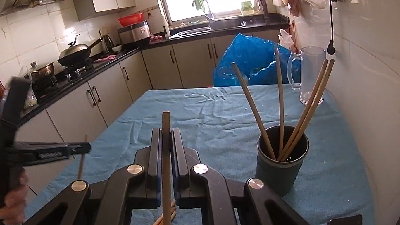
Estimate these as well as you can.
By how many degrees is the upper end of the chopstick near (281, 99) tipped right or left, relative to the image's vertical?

3° left

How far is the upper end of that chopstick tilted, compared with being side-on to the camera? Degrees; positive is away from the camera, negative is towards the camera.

-6

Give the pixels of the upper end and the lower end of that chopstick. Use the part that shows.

(275, 44) and (280, 154)

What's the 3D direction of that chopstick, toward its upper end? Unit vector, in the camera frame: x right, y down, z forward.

(-0.08, -0.99, -0.13)

